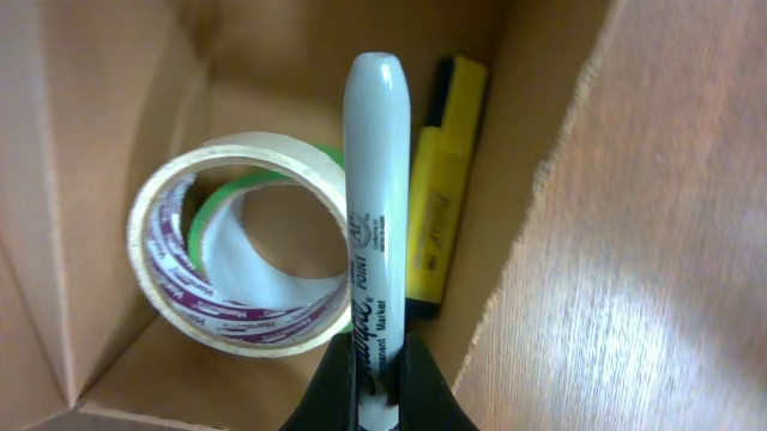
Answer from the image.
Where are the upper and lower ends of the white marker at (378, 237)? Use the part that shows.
(379, 53) and (377, 430)

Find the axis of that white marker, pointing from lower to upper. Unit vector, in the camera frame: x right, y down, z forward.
(0.01, -0.95, -0.31)

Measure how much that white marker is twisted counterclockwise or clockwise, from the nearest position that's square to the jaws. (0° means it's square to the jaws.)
0 degrees.

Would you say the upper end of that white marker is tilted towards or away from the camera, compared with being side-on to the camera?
Towards.

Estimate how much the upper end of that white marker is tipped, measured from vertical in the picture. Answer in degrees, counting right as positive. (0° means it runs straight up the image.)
0

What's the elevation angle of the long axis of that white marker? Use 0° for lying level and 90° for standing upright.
5 degrees.

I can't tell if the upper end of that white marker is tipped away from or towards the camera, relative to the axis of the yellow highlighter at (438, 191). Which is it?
Towards.

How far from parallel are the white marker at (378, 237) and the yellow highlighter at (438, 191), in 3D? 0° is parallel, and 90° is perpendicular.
19 degrees.

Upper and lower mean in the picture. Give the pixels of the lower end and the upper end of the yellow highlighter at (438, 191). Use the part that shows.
(415, 319) and (462, 57)

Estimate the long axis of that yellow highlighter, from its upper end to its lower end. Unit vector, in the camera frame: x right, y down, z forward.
(-0.18, 0.98, 0.02)

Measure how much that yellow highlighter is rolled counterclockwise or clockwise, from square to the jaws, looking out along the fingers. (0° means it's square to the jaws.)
10 degrees clockwise.

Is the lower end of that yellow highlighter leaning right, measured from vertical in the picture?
No.

